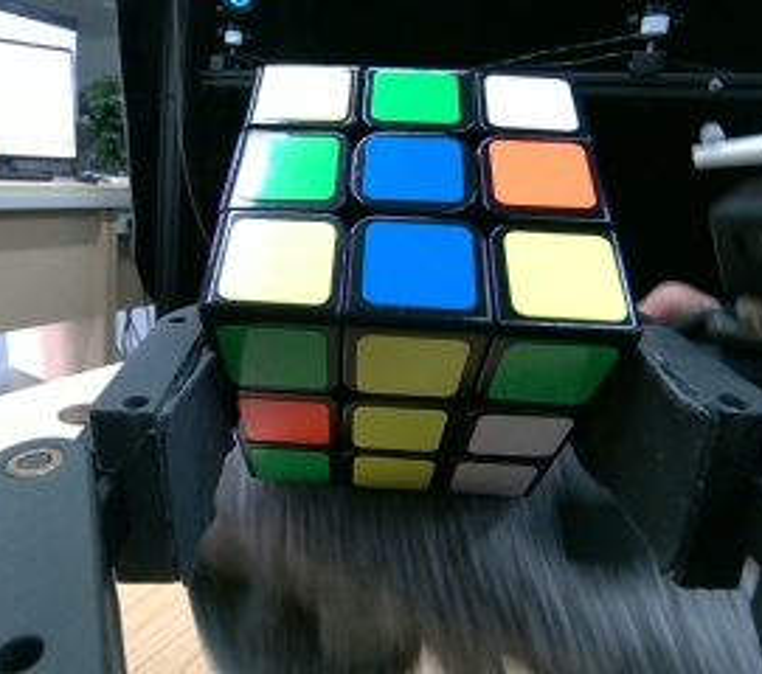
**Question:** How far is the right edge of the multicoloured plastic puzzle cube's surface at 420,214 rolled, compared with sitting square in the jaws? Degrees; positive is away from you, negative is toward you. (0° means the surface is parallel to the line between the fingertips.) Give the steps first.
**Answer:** Normal (right, down, forward): [0.04, -0.50, -0.86]
Line between the fingertips: [1.00, 0.00, 0.07]
Result: -1

